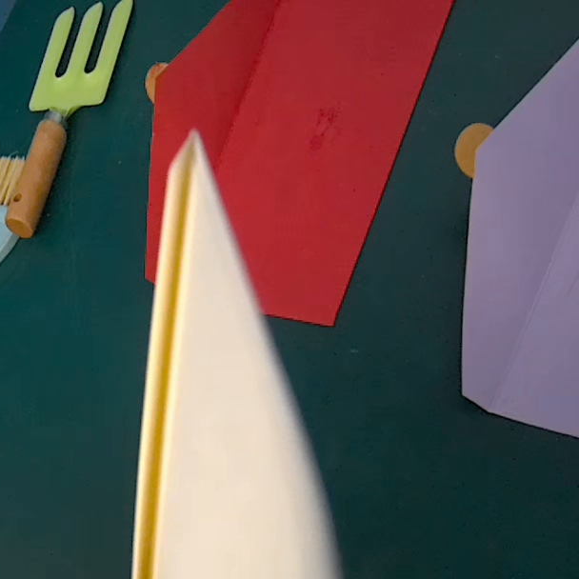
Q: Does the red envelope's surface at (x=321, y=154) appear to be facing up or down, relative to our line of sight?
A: Up.
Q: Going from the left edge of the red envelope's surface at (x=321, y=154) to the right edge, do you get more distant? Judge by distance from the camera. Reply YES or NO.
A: NO
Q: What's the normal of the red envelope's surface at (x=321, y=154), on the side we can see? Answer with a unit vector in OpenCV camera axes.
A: [-0.19, -0.50, -0.85]
